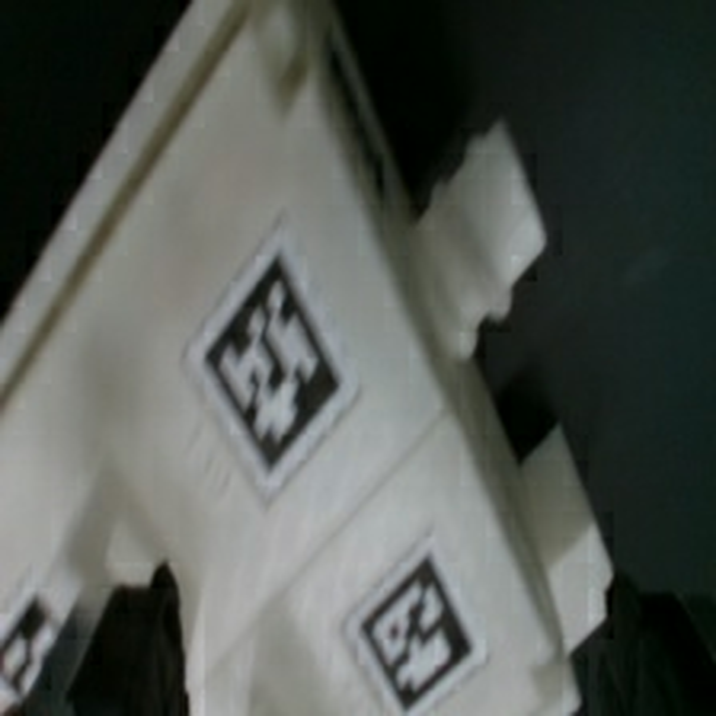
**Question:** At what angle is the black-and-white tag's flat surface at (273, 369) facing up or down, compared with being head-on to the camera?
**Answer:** 28 degrees down.

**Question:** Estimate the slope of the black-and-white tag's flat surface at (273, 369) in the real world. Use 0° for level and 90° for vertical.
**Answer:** 1 degree.

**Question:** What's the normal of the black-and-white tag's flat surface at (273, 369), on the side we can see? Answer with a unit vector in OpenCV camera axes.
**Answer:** x=0.01, y=0.46, z=-0.89

